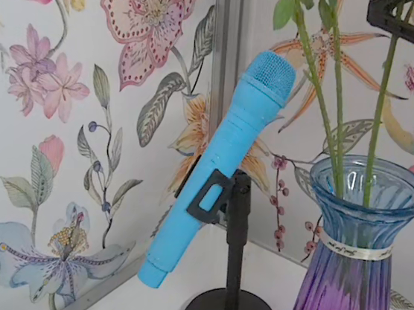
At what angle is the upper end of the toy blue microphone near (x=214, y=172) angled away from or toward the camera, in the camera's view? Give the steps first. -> Ends: upper (x=282, y=57); lower (x=147, y=285)
Axis, lower to upper (right, down, forward): (0.53, -0.84, -0.08)
Result: 6° toward the camera.
